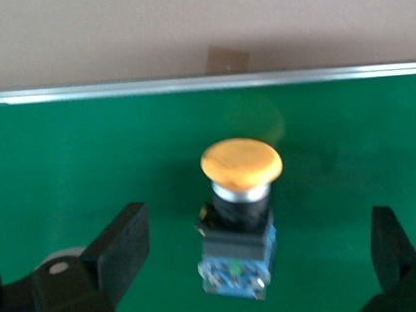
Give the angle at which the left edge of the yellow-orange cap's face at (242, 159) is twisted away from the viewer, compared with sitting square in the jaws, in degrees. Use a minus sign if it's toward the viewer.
-3
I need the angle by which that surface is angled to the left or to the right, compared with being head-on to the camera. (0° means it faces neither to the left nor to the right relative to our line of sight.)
To the left by 1°.
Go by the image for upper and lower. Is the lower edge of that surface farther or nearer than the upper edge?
Nearer.
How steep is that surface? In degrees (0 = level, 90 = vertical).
83°.
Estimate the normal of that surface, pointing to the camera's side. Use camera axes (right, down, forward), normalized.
[-0.05, -0.85, -0.53]
